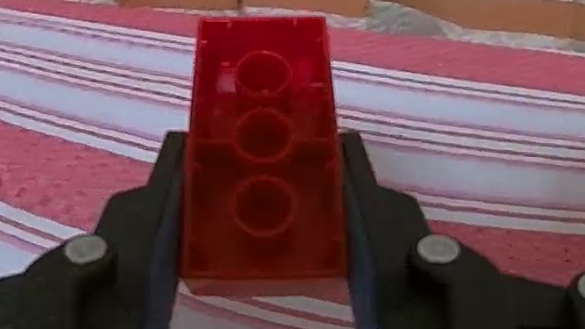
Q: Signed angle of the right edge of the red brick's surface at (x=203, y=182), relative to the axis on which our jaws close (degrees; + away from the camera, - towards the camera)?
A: -1
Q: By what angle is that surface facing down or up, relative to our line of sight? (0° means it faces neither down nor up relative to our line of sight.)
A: 22 degrees up.
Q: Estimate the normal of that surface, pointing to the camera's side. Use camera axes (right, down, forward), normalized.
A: x=0.04, y=-0.40, z=-0.91
